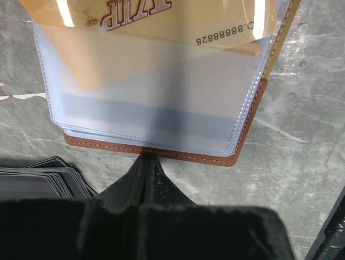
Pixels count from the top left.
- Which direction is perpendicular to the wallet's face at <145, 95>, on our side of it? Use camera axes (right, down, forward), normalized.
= [-0.08, 0.60, -0.79]
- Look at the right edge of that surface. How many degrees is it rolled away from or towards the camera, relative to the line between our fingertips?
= towards by 7 degrees
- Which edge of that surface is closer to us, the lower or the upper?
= upper
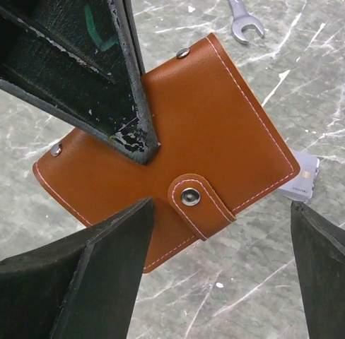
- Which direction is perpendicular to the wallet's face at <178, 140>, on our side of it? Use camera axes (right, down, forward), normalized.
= [-0.07, 0.32, -0.95]
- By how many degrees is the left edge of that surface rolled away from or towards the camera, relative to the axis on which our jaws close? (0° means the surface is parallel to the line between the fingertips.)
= towards by 7 degrees
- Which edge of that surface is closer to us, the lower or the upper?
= upper
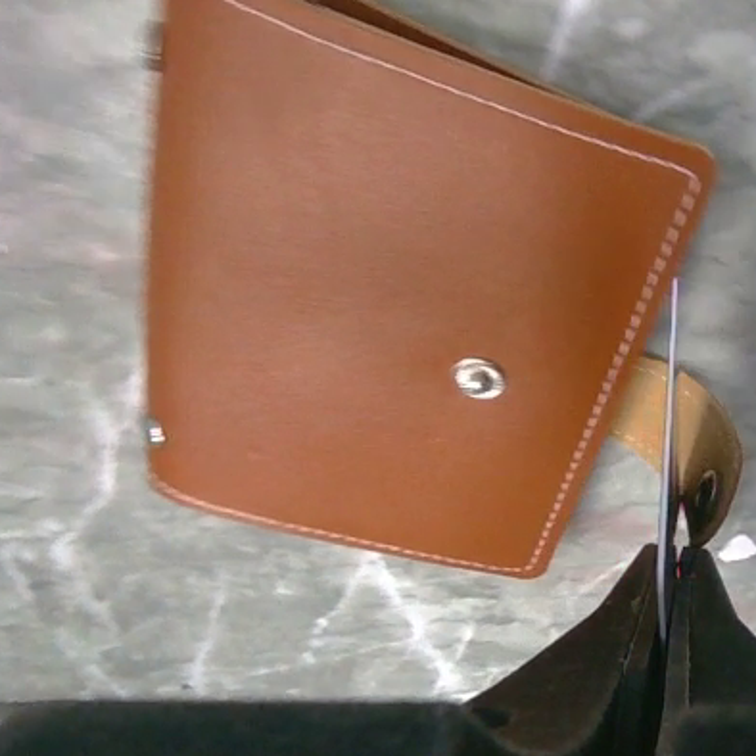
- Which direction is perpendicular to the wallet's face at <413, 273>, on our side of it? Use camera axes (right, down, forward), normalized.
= [-0.22, 0.55, -0.80]
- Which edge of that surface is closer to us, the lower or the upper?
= upper
